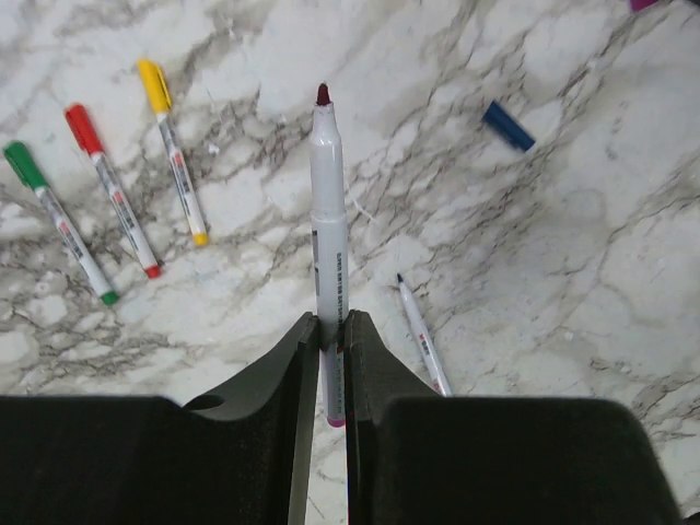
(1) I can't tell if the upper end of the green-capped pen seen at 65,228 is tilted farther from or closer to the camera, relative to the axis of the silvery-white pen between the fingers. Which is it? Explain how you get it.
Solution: Ends: upper 9,142; lower 113,303
Axis, lower to upper (right, down, forward): [-0.56, -0.82, 0.06]
Other ends: upper 324,84; lower 335,426
Other axis, lower to upper: [0.00, -0.86, -0.50]
Result: farther from the camera
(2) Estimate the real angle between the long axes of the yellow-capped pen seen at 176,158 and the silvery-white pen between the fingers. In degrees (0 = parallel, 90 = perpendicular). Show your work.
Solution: Ends: upper 146,58; lower 202,245
Axis, lower to upper (right, down, forward): [-0.30, -0.95, 0.04]
Other ends: upper 324,84; lower 335,426
Other axis, lower to upper: [0.00, -0.86, -0.50]
Result: 36 deg
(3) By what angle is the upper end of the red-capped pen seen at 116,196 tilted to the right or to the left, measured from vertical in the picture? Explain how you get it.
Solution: Ends: upper 72,104; lower 156,277
Result: to the left by 26 deg
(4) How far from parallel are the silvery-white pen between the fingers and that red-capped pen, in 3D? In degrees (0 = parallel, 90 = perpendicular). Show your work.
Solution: Ends: upper 324,84; lower 335,426
Axis, lower to upper (right, down, forward): [0.00, -0.86, -0.50]
Other ends: upper 72,104; lower 156,277
Other axis, lower to upper: [-0.45, -0.89, 0.04]
Result: 41 deg
